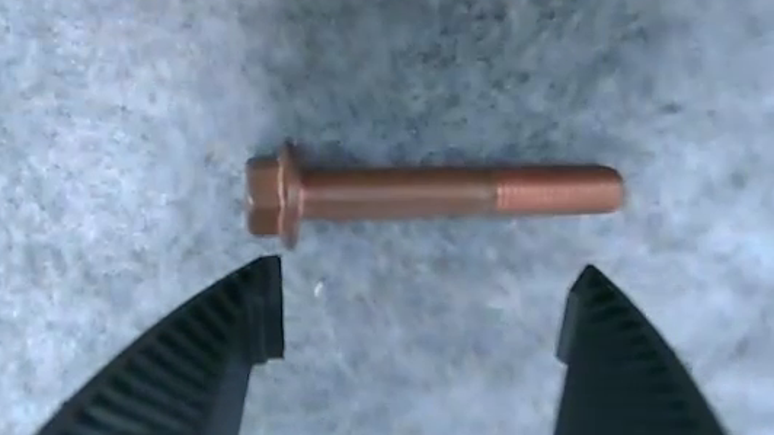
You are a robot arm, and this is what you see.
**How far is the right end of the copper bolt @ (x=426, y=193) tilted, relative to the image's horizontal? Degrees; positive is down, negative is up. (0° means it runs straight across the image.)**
-2

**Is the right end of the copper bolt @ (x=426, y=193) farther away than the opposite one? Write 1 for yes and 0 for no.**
1

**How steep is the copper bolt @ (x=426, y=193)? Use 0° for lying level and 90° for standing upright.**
2°

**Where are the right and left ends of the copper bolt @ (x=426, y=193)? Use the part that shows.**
(x=623, y=188) and (x=247, y=198)

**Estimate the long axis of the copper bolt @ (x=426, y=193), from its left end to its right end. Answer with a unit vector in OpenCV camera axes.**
(0.98, -0.03, 0.17)

